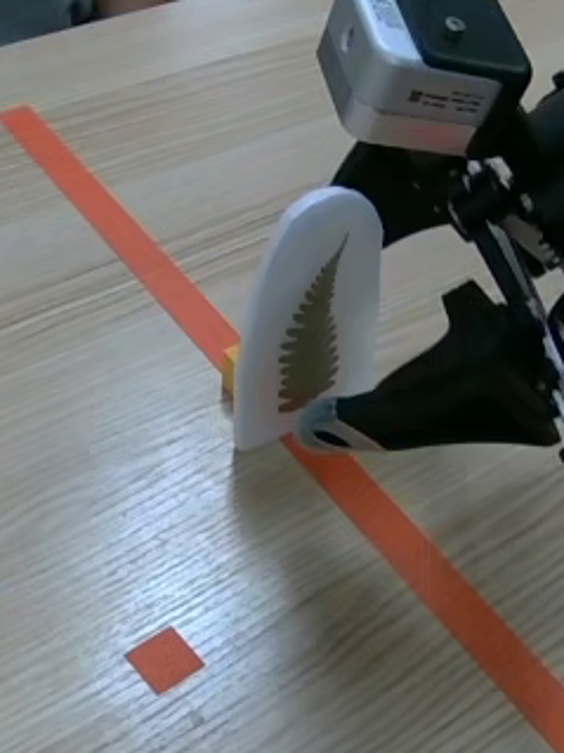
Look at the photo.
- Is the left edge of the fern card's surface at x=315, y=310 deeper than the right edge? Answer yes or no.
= no
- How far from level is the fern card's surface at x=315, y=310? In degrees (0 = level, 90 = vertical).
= 87 degrees
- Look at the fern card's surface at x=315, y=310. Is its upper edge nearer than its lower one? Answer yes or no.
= yes
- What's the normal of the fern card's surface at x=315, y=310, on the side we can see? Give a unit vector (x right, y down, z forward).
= (0.39, 0.67, -0.63)
